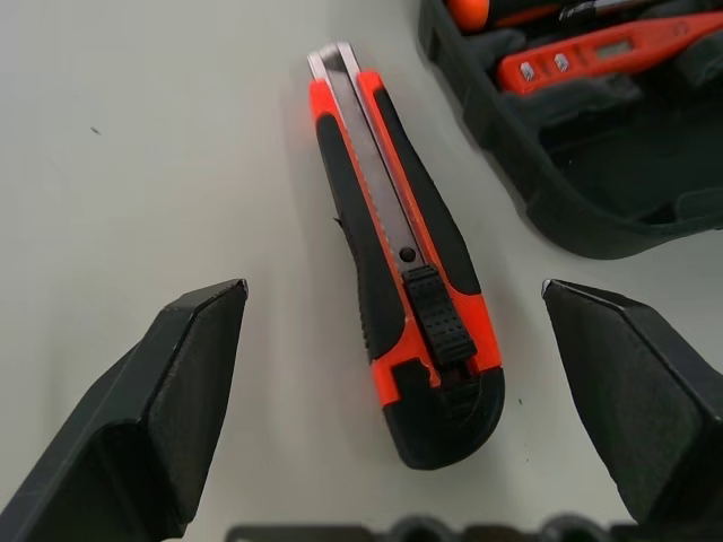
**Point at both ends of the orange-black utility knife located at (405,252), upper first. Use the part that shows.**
(338,42) and (469,460)

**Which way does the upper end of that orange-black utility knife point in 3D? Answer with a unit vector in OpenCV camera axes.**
[-0.23, -0.88, 0.41]

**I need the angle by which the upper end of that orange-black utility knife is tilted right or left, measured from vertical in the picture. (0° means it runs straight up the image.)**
Left by 17 degrees

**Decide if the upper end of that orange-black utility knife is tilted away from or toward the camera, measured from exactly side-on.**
Away from the camera

